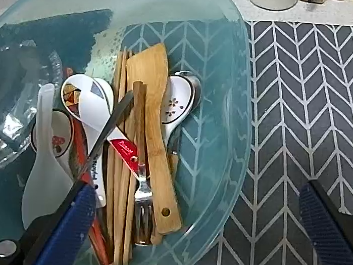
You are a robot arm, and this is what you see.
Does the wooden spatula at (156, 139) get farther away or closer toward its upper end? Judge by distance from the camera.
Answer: farther away
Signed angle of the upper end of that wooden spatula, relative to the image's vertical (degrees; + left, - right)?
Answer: 6
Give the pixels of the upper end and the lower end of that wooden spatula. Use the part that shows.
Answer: (147, 44) and (168, 234)
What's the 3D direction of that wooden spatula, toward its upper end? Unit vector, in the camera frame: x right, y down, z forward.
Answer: x=-0.13, y=-0.87, z=0.47
